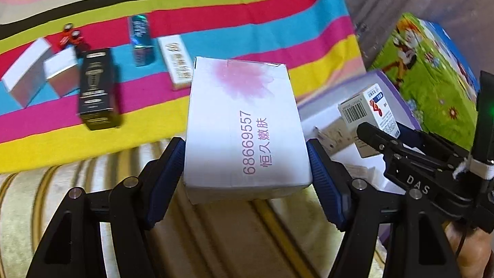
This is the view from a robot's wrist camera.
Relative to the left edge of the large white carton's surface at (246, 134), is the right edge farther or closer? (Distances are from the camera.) farther
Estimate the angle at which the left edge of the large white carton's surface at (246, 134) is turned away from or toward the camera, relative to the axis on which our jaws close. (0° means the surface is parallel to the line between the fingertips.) 9° toward the camera
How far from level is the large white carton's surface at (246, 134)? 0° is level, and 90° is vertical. 6°
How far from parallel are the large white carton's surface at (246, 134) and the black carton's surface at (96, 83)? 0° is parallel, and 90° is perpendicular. 7°
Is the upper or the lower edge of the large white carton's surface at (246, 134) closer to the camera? the lower edge
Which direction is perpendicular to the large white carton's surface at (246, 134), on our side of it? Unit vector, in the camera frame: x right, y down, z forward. [0.18, -0.39, -0.90]
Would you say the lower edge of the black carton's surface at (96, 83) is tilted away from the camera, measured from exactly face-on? no
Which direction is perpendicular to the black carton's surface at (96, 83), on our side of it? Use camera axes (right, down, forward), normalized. [0.30, -0.35, -0.89]
